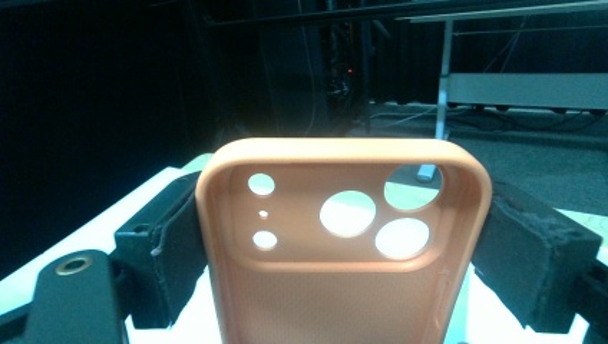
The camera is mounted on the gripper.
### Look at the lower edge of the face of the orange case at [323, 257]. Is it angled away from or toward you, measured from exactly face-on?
Away.

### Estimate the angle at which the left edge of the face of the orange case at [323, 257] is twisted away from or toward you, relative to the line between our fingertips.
Away by 1°.

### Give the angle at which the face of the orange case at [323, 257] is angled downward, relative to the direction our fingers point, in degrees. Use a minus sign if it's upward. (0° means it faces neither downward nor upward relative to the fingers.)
2

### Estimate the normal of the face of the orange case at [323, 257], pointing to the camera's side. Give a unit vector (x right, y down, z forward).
[-0.01, 0.35, -0.94]

